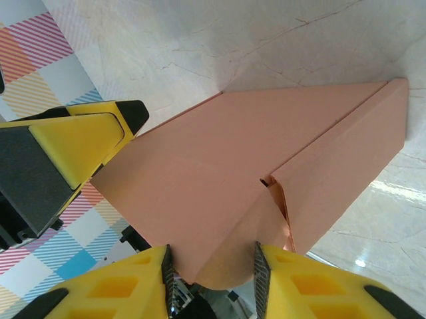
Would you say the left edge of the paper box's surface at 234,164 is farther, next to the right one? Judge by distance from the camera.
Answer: yes
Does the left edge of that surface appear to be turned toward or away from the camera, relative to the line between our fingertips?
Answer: away from the camera
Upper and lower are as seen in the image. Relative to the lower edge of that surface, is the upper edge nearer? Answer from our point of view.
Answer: no
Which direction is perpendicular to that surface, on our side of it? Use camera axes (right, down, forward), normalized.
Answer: [-0.33, -0.82, -0.46]
